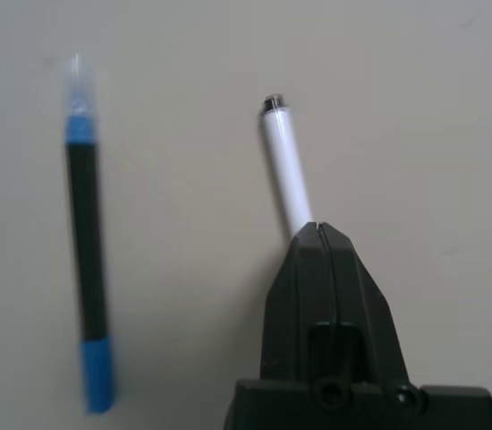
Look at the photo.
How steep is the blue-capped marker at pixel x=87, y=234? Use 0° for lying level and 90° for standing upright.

0 deg.

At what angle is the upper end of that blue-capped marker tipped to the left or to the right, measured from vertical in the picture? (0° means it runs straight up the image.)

To the left by 4 deg.

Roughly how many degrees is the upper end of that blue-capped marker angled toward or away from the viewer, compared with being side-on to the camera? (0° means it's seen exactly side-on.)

Toward the viewer by 8 deg.

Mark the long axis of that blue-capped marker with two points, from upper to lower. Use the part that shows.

x=73, y=56 and x=101, y=412

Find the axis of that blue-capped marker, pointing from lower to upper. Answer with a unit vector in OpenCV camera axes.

x=-0.03, y=-1.00, z=-0.09

